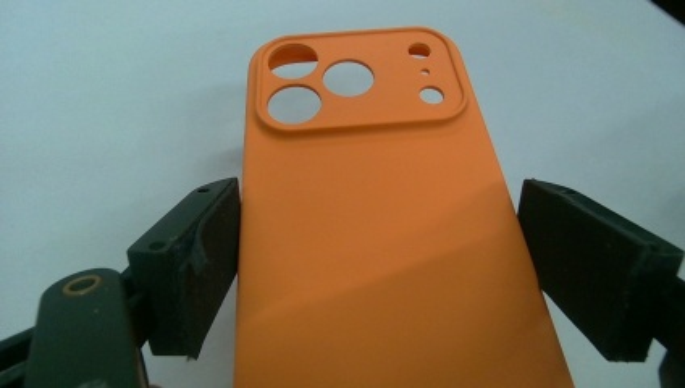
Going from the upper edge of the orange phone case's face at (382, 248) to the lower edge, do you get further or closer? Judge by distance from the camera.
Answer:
closer
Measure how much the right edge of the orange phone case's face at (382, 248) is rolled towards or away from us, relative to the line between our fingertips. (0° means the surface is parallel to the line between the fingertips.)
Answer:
0 deg
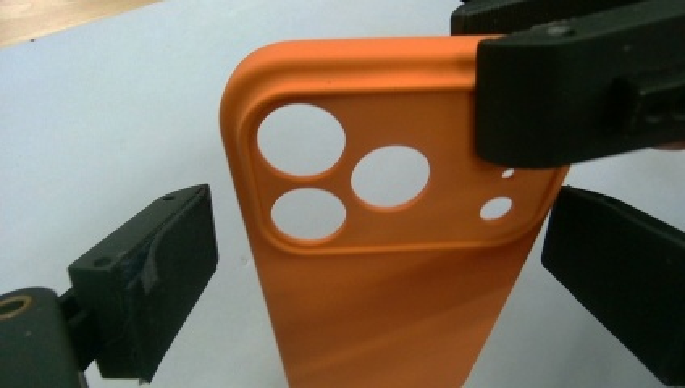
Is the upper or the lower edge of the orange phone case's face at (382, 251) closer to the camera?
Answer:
upper
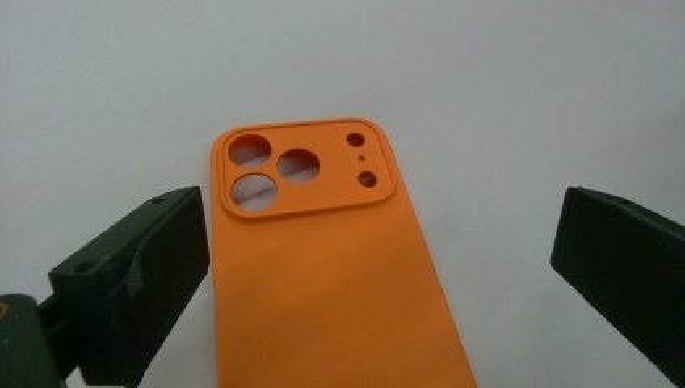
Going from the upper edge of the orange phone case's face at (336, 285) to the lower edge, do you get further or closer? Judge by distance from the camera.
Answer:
closer
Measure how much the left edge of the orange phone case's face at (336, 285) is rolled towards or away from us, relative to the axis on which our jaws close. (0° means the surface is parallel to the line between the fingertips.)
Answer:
towards by 6 deg
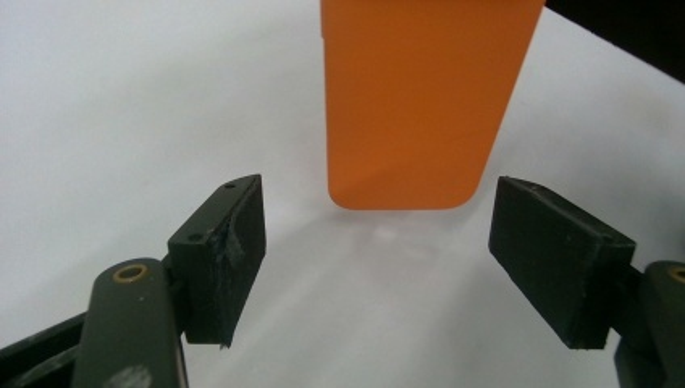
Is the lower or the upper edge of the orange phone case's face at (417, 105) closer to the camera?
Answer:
upper
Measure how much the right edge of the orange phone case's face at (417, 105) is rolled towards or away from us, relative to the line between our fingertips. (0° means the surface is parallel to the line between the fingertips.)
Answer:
towards by 2 deg
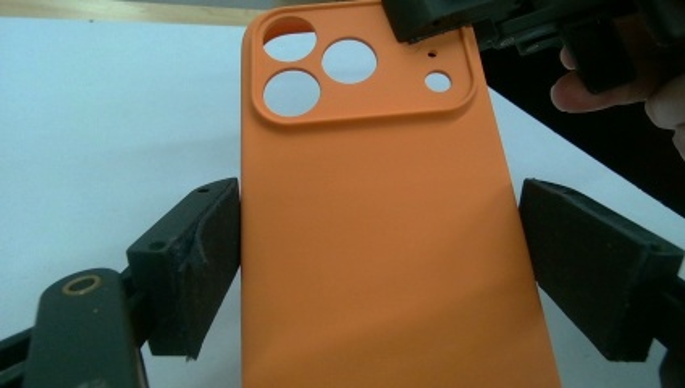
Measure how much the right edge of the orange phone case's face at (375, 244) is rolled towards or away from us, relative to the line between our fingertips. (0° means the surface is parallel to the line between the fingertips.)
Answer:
0 deg
